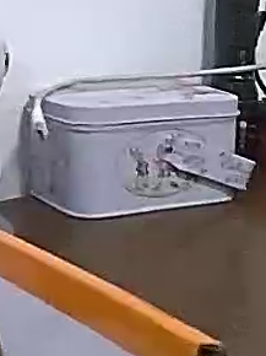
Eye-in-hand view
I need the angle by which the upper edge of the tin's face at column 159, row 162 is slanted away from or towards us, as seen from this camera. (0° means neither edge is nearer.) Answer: Towards by 9°
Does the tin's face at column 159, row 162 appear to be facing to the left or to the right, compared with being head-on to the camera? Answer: Right
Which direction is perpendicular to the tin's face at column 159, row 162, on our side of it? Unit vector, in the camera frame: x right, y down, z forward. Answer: [0.45, 0.15, -0.88]
